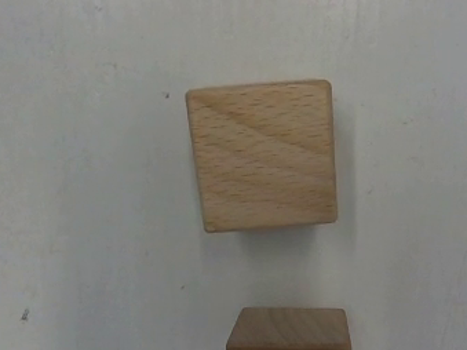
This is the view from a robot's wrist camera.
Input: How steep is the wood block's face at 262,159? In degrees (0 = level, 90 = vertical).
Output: 0 deg
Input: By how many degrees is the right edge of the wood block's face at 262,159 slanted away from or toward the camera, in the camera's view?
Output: 1 deg toward the camera
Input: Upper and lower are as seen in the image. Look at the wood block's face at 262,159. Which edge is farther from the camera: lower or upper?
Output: The lower edge
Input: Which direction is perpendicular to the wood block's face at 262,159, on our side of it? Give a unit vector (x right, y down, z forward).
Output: [-0.06, 0.18, -0.98]
